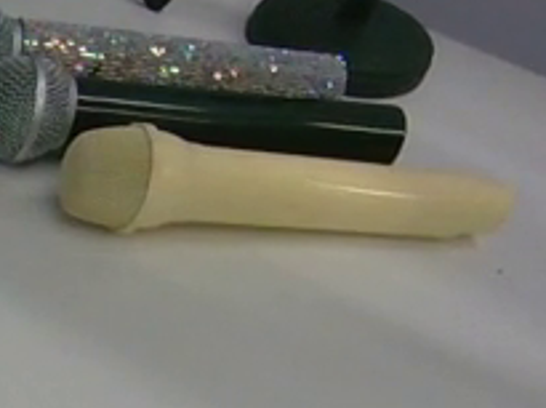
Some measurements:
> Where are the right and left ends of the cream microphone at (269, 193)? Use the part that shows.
(509, 214) and (61, 174)
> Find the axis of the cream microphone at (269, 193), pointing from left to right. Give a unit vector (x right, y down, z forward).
x=0.79, y=0.14, z=0.60
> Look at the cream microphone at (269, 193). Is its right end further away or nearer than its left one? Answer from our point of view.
Further away.
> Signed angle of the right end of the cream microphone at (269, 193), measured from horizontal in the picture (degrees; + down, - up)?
5
